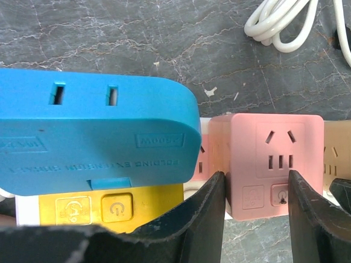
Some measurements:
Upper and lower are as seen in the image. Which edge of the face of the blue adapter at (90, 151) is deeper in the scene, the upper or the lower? Lower.
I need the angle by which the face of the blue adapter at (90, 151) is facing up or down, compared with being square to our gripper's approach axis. 12° down.
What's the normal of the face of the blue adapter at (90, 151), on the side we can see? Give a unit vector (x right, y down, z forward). (0.06, 0.84, -0.54)
